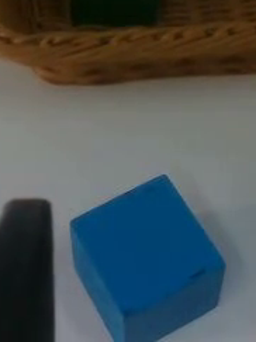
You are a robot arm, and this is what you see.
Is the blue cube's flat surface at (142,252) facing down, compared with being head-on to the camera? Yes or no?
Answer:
no
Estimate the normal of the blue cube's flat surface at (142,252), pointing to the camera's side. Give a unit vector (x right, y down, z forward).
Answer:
[0.00, -0.49, -0.87]
